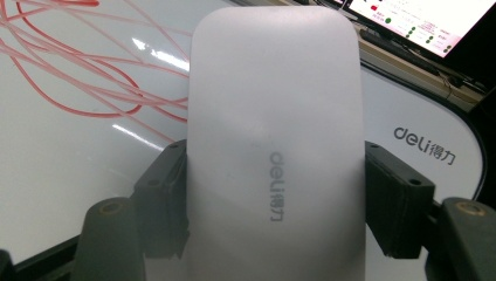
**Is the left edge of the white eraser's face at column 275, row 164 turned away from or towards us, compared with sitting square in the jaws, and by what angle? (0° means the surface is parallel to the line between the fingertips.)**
Away by 1 degree.

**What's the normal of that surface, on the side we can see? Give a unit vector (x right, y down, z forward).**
(-0.01, -0.06, -1.00)

